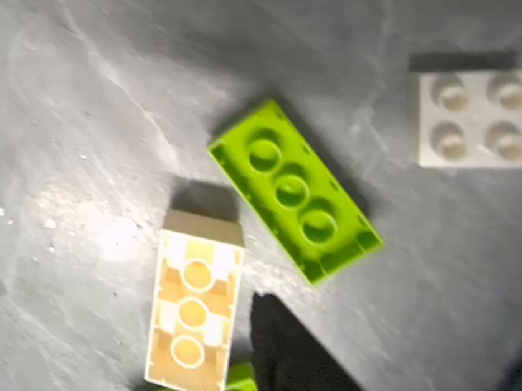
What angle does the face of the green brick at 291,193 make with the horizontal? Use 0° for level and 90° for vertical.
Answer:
2°
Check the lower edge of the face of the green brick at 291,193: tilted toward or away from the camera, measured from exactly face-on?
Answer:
Away from the camera
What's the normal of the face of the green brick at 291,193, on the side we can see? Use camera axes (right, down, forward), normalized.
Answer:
[0.08, 0.39, -0.92]
